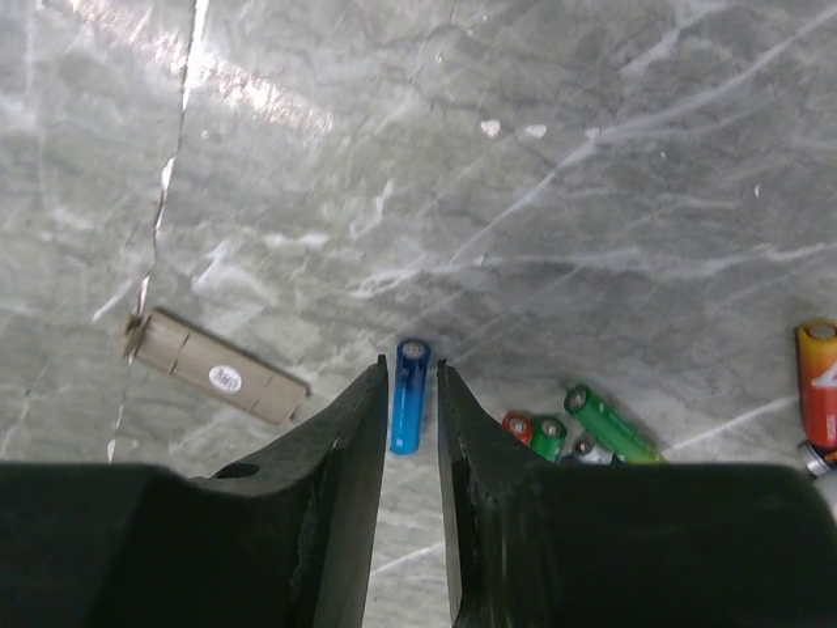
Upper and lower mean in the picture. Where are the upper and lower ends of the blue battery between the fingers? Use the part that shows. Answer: (x=414, y=339) and (x=404, y=454)
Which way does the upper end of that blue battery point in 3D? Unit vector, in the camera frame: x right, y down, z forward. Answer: [0.08, -0.90, -0.43]
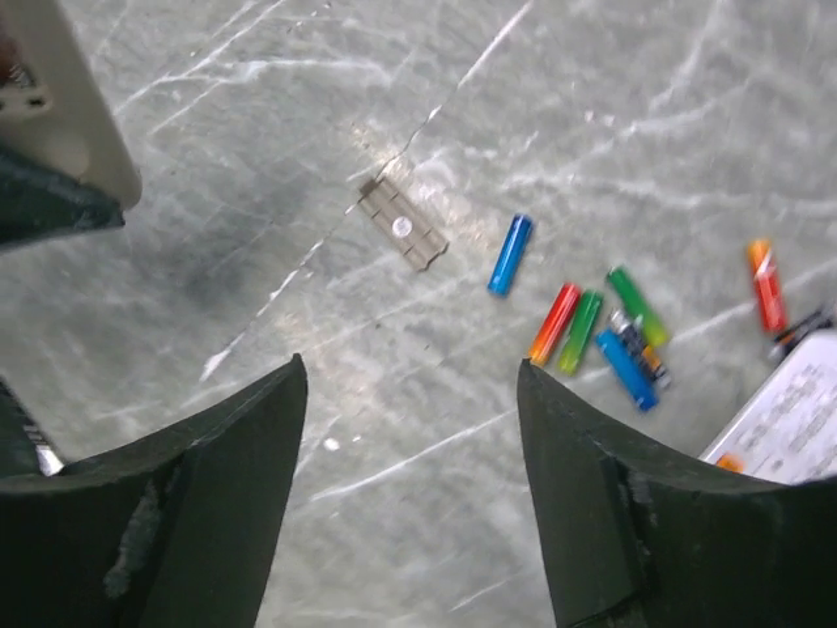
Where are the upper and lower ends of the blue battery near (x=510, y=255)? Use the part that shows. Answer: (x=526, y=215) and (x=495, y=294)
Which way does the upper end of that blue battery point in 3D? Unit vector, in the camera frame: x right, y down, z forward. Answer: [0.37, -0.93, 0.04]
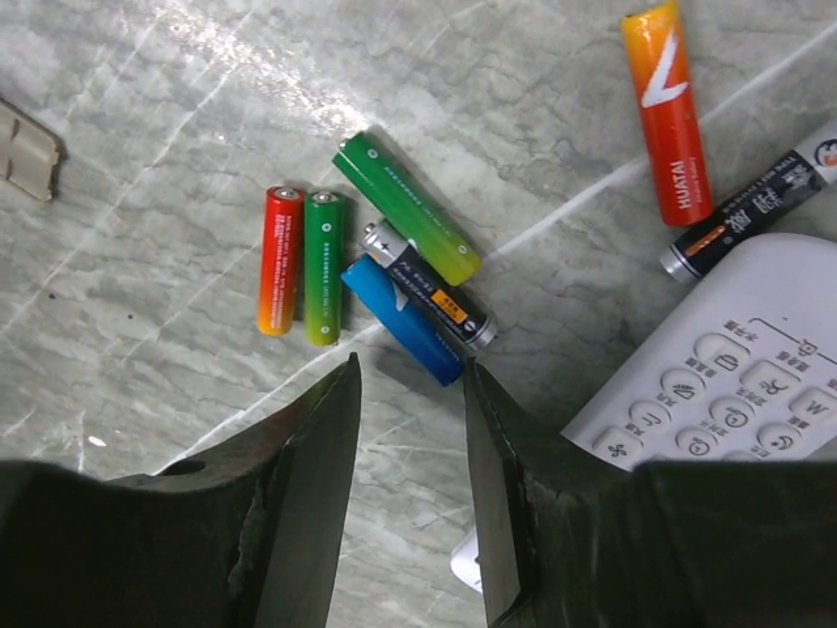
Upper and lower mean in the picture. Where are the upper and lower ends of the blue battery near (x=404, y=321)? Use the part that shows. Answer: (x=352, y=264) and (x=457, y=378)
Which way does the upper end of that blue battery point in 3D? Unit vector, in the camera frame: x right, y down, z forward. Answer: [-0.65, -0.72, -0.23]
